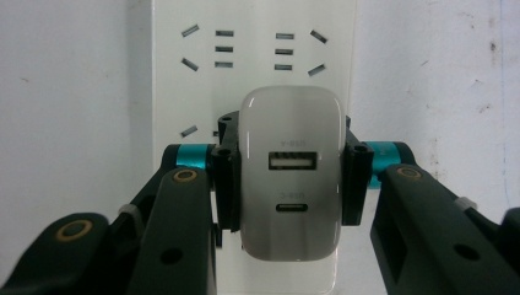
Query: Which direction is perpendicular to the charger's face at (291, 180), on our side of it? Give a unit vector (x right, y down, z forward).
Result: (0.00, 0.09, -1.00)
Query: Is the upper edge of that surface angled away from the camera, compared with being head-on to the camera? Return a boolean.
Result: False
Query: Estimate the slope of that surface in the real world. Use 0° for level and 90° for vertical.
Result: 2°.
